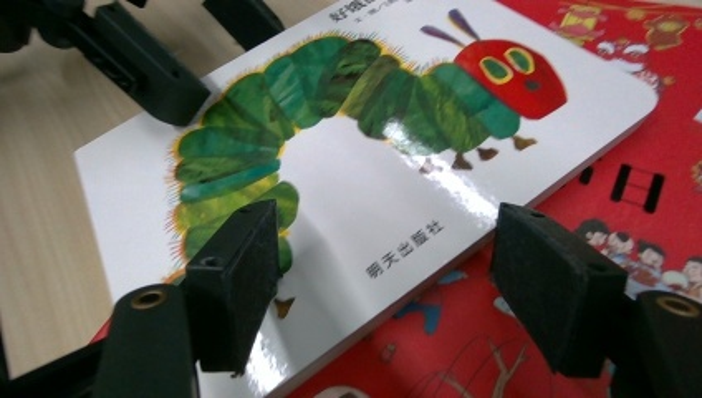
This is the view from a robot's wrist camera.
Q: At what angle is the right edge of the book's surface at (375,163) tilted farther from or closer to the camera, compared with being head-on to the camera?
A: Closer by 8°.
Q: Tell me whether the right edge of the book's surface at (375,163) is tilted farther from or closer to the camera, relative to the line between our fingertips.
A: Closer.
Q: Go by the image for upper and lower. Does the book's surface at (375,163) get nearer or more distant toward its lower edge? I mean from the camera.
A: Nearer.
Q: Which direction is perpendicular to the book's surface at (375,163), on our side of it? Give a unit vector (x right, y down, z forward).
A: x=-0.17, y=-0.47, z=-0.87
